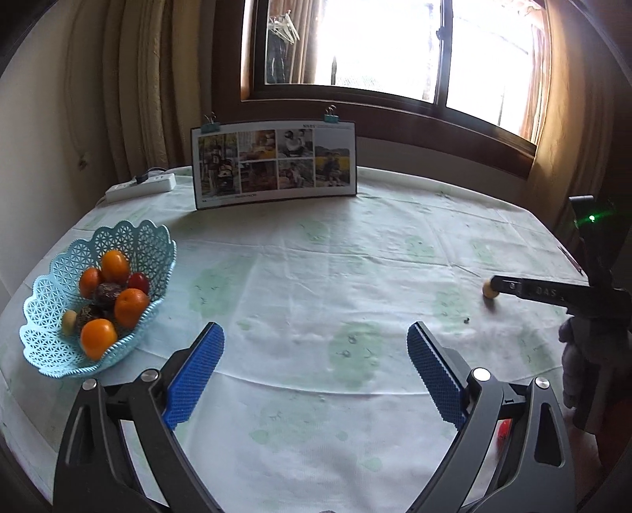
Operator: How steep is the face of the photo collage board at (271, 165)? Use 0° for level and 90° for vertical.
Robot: 72 degrees
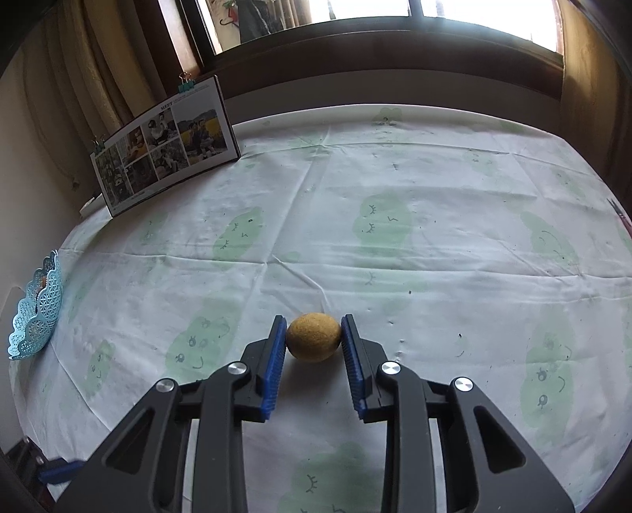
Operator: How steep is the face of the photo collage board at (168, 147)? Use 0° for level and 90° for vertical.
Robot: 72 degrees
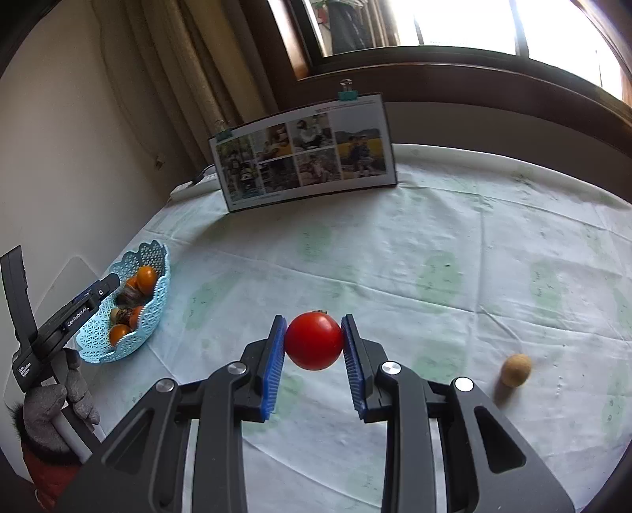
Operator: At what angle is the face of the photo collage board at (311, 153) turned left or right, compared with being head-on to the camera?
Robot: 12 degrees left
